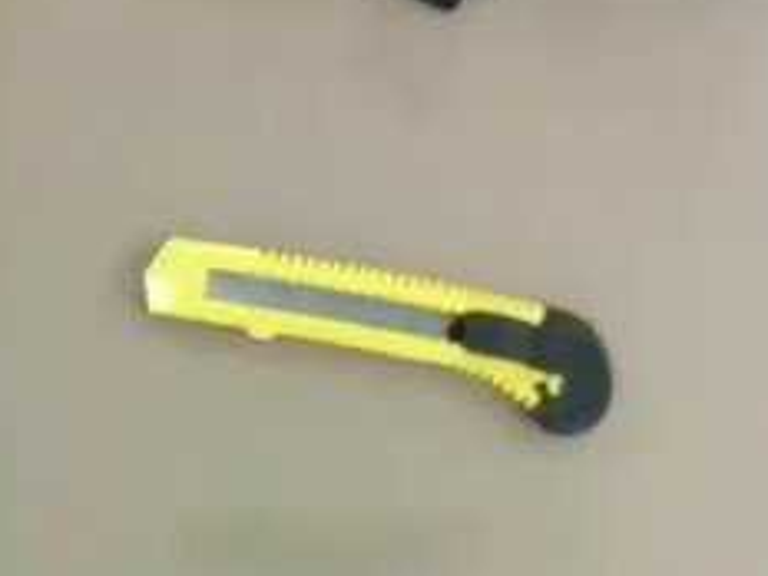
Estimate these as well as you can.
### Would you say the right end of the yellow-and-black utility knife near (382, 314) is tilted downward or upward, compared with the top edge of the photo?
Down.

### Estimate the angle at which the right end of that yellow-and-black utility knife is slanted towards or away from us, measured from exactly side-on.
Away by 12 degrees.

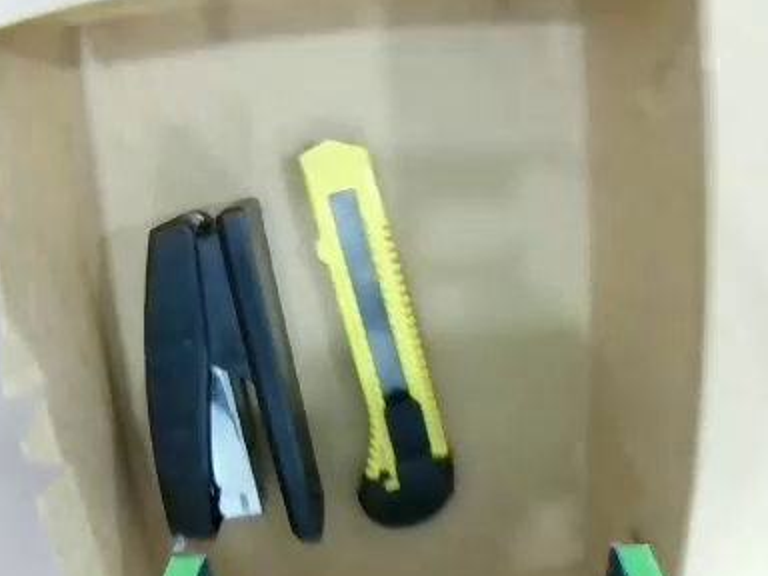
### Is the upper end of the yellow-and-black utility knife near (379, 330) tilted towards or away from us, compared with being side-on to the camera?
Towards.

